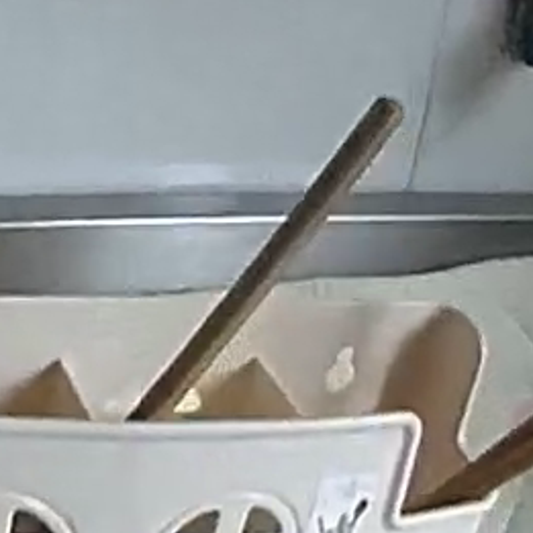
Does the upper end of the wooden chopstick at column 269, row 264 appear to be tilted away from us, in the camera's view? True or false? False
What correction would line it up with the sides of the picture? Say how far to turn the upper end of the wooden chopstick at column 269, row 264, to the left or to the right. Turn it 38° left
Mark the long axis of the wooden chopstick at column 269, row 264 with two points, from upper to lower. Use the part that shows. column 395, row 101 and column 138, row 425
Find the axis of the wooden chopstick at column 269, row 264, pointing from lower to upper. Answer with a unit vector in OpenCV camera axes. [0.61, -0.75, -0.24]
